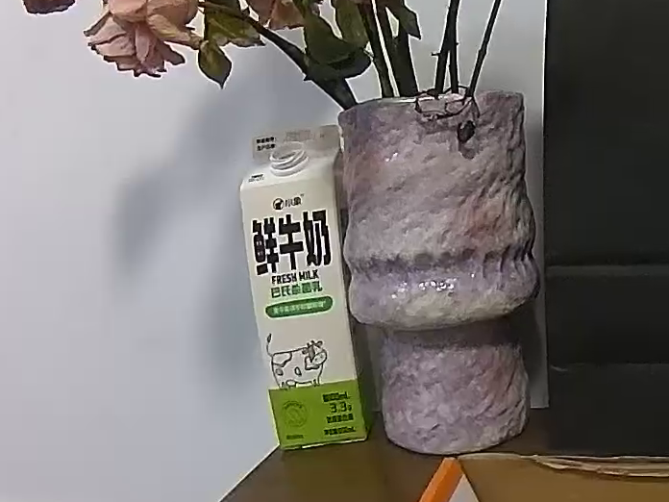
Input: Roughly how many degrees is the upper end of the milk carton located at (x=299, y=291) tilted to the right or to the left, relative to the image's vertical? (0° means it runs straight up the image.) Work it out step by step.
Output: Ends: upper (x=285, y=133); lower (x=325, y=448)
Result: 7 degrees left.
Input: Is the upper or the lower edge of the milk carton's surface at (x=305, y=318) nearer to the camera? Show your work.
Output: Normal (right, down, forward): x=-0.21, y=0.12, z=-0.97
Result: Upper.
